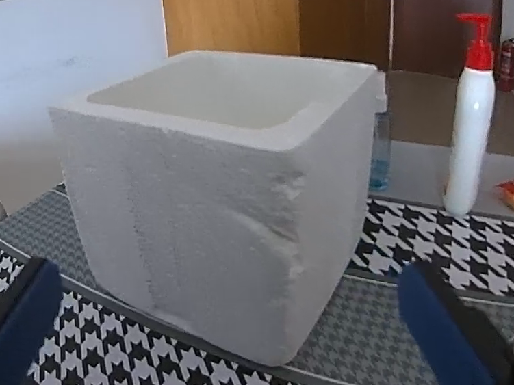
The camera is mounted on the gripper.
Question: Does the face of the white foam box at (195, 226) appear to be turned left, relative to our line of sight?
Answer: yes

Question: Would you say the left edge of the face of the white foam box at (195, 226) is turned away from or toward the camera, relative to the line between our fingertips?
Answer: away

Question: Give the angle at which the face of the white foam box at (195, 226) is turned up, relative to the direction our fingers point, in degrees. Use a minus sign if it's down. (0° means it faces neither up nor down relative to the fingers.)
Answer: -11

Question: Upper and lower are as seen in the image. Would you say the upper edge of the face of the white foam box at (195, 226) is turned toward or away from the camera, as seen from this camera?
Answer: toward

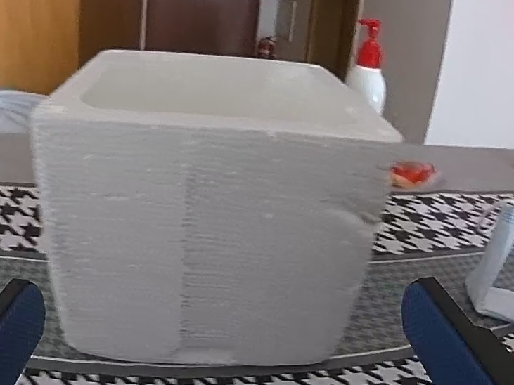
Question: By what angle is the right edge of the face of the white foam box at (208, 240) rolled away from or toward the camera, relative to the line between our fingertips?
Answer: away by 2°

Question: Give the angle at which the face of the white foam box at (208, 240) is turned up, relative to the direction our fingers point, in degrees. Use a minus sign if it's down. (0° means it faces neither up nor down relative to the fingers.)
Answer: -9

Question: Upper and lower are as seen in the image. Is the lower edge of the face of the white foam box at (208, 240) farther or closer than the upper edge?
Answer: farther

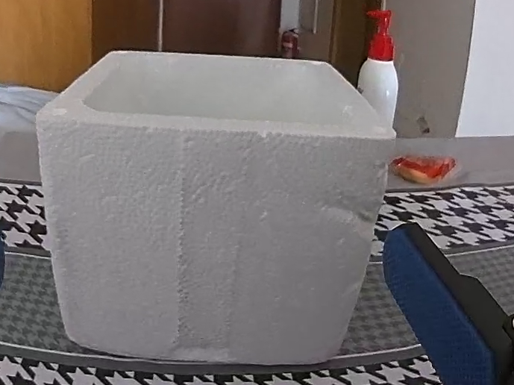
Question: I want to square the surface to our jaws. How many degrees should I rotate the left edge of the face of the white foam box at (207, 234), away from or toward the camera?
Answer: turn it toward the camera by 4°

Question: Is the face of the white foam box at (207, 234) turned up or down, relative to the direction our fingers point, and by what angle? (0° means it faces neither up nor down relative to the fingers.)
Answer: down by 1°

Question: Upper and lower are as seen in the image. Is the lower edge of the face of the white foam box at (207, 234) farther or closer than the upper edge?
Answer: farther

